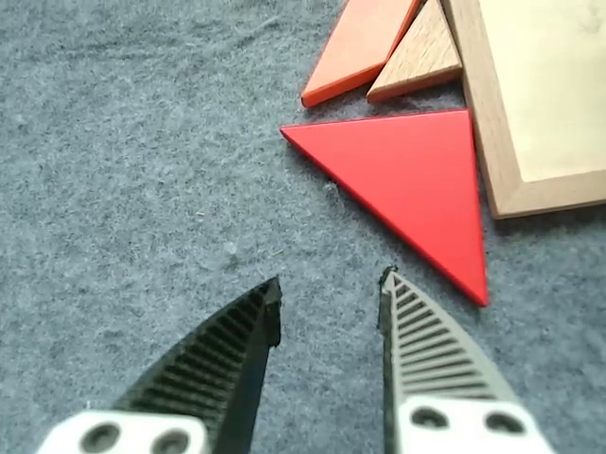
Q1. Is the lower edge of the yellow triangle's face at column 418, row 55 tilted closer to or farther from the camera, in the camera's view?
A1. Closer

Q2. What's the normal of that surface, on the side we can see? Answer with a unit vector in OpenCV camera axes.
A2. [-0.22, -0.21, -0.95]

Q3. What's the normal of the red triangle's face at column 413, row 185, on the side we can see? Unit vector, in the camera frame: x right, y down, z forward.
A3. [-0.21, -0.19, -0.96]

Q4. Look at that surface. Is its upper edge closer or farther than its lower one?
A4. Farther

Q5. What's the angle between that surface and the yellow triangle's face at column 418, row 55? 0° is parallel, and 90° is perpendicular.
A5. 1 degree

